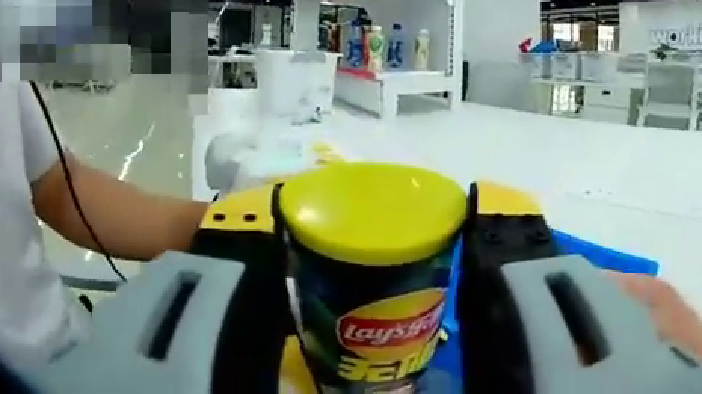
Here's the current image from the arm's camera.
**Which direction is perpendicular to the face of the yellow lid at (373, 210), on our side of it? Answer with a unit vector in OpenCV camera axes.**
[0.02, -0.79, -0.61]

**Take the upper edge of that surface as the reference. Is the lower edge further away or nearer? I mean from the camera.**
nearer

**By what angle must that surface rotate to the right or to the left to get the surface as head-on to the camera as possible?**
turn it 5 degrees left

